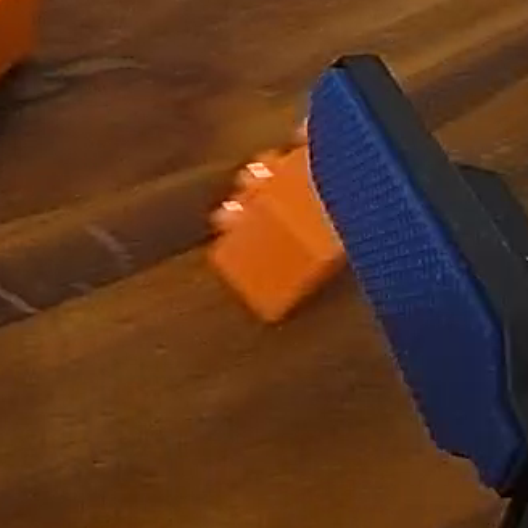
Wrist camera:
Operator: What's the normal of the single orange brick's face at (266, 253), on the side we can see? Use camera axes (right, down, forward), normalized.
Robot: x=-0.65, y=0.57, z=-0.49
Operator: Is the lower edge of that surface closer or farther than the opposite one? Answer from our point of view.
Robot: Farther.
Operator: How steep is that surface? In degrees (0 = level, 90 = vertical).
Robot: 89 degrees.
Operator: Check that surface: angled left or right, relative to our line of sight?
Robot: Left.
